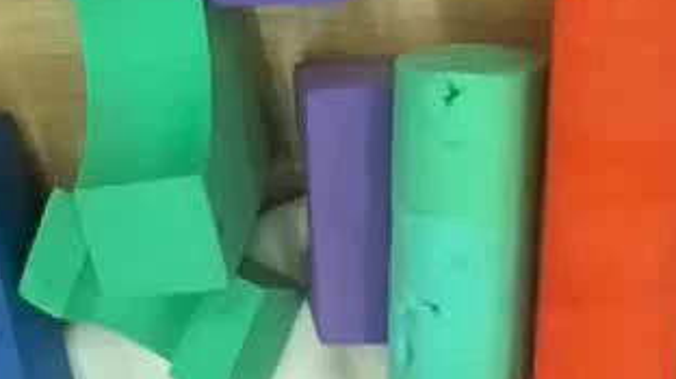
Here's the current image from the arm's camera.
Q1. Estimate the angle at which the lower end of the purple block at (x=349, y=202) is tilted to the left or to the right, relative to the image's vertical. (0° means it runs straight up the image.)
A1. 2 degrees right

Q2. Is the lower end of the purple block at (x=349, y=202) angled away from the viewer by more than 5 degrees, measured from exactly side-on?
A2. yes

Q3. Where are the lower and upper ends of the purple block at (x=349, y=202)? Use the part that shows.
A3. (x=352, y=343) and (x=345, y=59)

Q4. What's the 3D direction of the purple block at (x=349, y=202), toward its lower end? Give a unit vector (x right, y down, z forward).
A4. x=0.03, y=0.94, z=0.35

